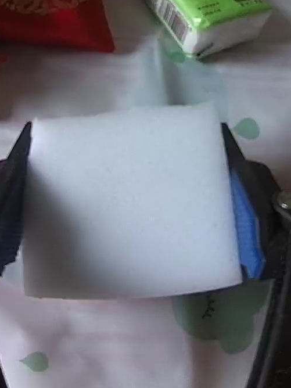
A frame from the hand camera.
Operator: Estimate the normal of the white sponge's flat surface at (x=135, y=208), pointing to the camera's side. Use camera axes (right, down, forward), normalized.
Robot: [0.00, -0.18, -0.98]
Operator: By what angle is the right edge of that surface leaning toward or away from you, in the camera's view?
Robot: toward me by 1°
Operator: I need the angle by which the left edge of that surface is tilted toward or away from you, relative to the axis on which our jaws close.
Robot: away from me by 4°
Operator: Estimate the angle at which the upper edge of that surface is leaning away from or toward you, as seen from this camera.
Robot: away from me by 8°
